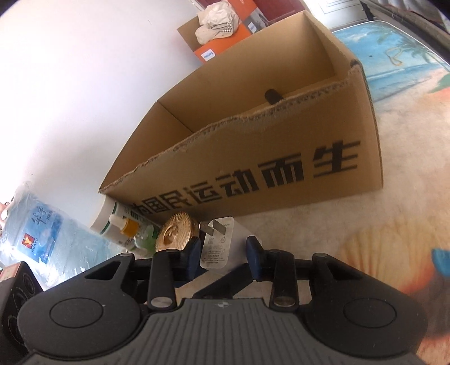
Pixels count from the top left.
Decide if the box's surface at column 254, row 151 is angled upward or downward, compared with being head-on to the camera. down
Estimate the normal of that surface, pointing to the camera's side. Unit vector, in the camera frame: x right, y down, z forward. (-0.17, 0.83, -0.53)
